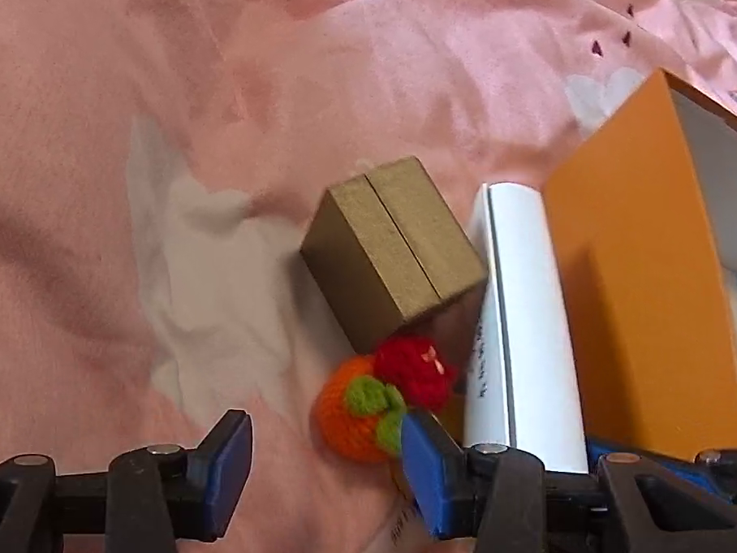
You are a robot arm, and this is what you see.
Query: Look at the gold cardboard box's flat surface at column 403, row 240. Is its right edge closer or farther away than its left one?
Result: Farther away.
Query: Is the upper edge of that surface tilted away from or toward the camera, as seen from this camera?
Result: Away.
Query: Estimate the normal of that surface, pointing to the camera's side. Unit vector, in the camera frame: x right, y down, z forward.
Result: (0.28, -0.37, -0.88)
